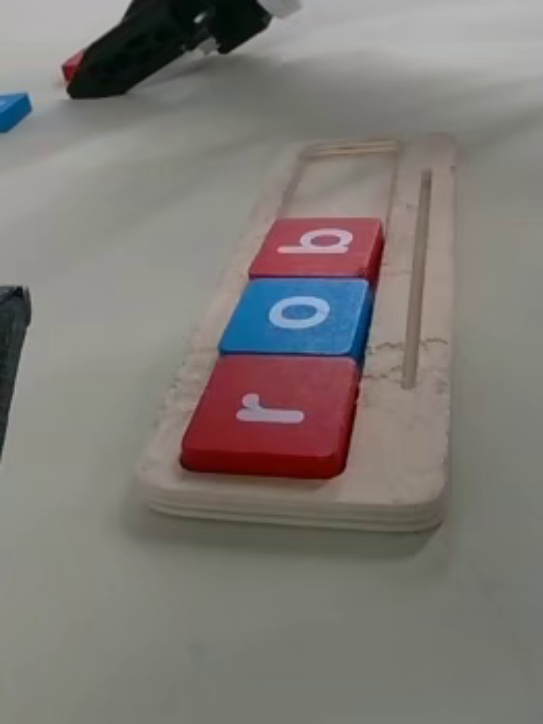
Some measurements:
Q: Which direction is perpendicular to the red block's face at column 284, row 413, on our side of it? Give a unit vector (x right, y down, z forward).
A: (-0.14, -0.77, -0.62)
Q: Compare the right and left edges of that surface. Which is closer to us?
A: Right.
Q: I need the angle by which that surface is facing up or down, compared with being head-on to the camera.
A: Up by 48°.
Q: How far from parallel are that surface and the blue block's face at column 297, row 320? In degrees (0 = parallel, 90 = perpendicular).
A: 1°.
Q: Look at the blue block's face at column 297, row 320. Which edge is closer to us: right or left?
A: Right.
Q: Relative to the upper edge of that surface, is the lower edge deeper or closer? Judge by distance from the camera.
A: Closer.
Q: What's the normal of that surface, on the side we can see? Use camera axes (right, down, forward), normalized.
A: (-0.14, -0.79, -0.60)
